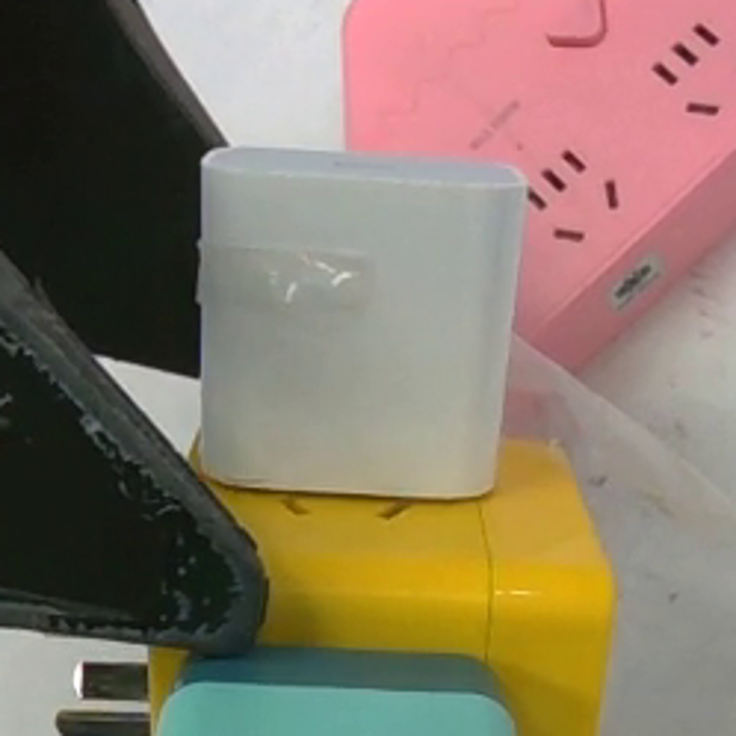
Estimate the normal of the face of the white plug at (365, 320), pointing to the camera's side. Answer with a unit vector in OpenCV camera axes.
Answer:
x=-0.06, y=0.21, z=-0.98
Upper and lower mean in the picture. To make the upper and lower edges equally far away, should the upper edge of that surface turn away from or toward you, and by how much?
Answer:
turn it away from me by 10 deg
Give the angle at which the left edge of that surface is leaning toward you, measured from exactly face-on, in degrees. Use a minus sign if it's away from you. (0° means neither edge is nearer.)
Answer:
-4
